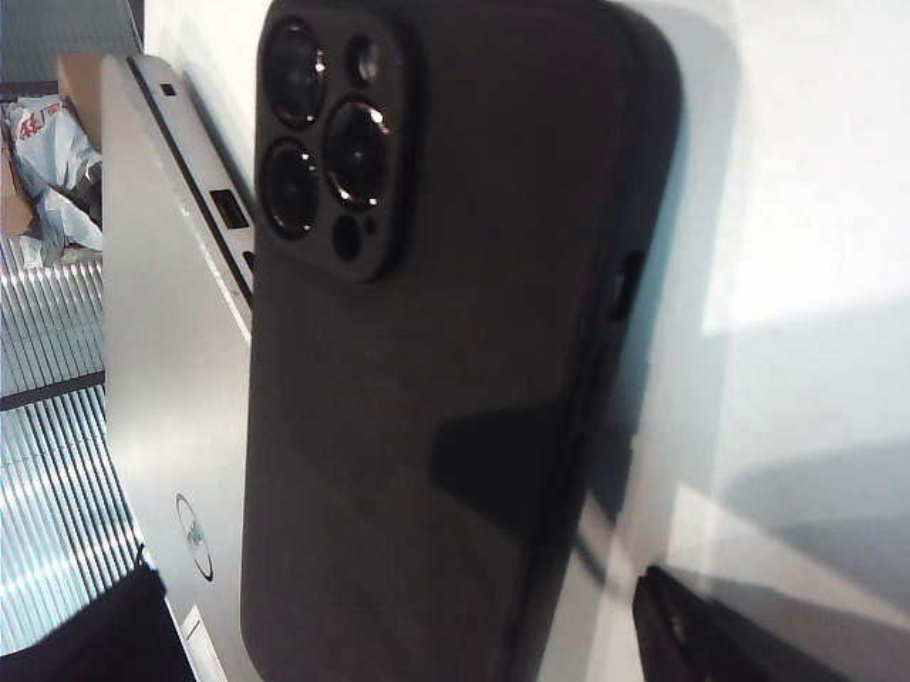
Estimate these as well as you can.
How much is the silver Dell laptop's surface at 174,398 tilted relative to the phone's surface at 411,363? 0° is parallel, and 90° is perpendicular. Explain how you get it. Normal (right, down, forward): x=-0.77, y=0.27, z=-0.58
Other normal: x=-0.67, y=0.20, z=-0.71
Result: 10 deg.
